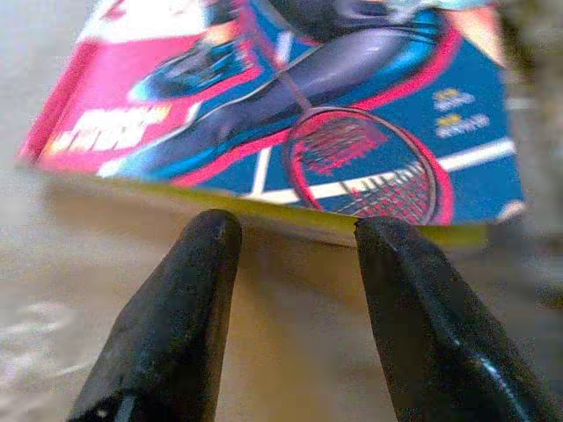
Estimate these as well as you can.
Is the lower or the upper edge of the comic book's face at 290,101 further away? the upper edge
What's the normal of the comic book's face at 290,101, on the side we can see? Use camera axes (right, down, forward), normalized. (-0.10, -0.37, -0.93)
